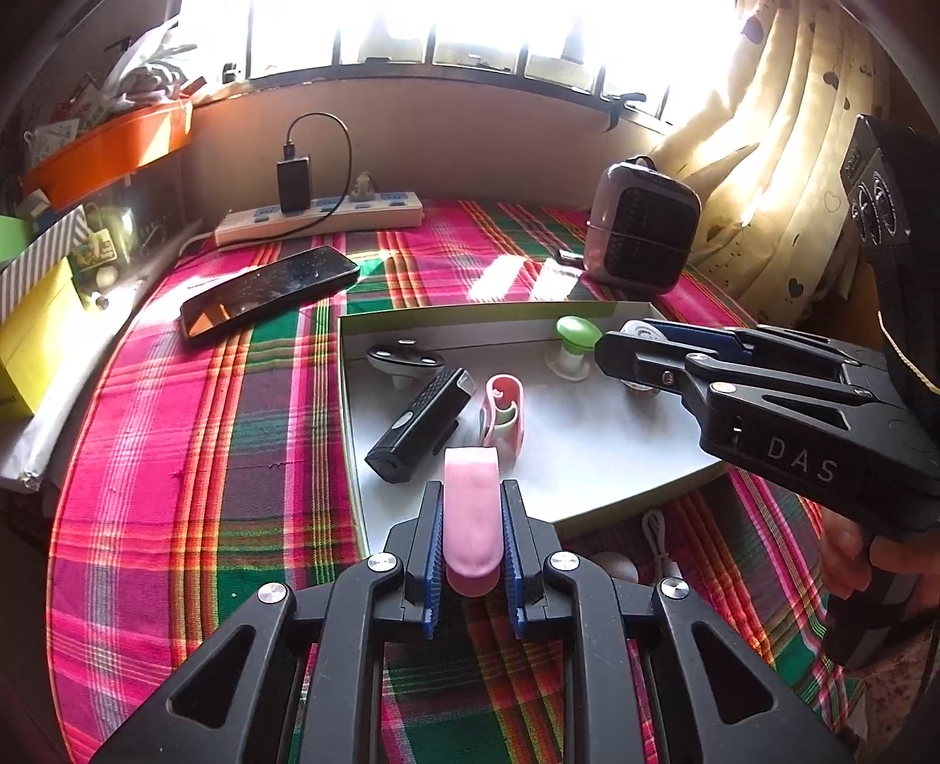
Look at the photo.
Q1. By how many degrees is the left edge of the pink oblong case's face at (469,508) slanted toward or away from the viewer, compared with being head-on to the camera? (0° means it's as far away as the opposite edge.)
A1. away by 3 degrees

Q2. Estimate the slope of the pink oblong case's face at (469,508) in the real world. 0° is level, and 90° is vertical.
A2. 10 degrees

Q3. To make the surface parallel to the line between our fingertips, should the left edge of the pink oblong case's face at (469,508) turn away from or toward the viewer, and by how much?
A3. turn it toward the viewer by 4 degrees

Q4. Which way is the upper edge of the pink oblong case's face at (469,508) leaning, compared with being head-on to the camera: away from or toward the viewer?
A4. away

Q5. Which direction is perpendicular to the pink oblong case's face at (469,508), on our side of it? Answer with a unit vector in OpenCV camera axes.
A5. x=-0.05, y=-0.71, z=-0.71

